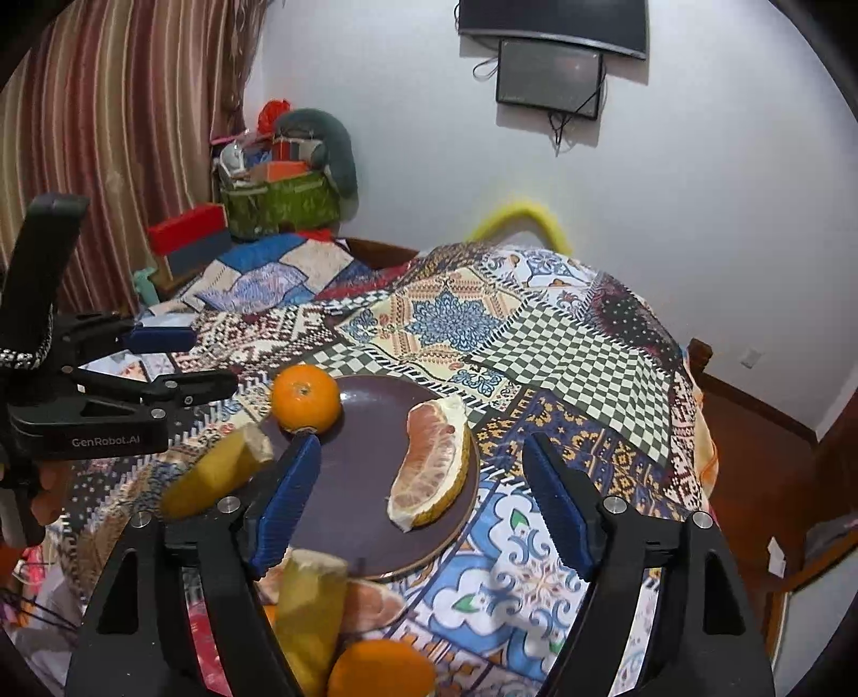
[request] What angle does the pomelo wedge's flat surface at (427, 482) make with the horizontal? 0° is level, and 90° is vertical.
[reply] 29°.
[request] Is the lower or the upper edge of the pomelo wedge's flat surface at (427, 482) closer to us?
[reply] Lower.
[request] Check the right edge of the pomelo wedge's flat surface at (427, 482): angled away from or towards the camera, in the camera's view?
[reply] Towards.
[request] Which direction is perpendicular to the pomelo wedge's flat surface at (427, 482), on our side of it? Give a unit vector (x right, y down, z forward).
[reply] (-0.43, -0.74, -0.51)
